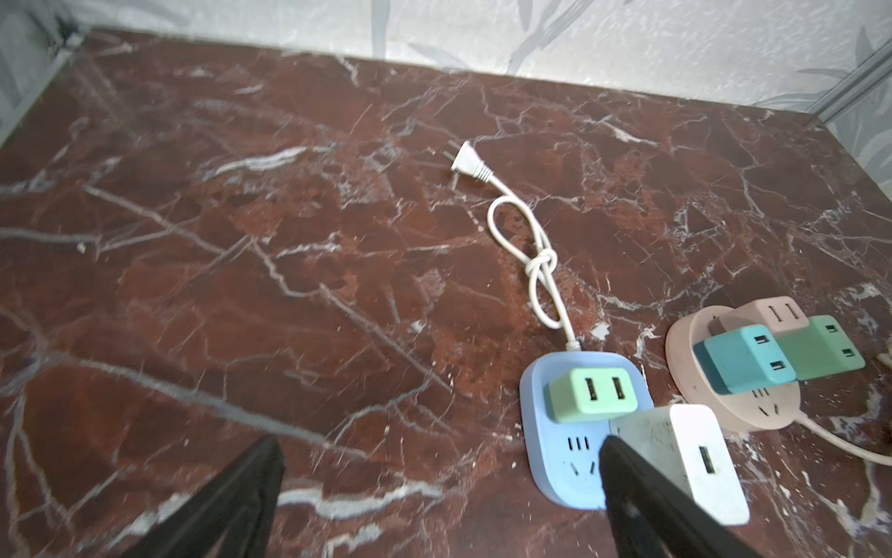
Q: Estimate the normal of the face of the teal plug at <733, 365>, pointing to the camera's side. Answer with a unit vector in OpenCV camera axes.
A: [-0.97, 0.11, -0.23]
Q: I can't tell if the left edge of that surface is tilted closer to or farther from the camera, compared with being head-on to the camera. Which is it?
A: farther
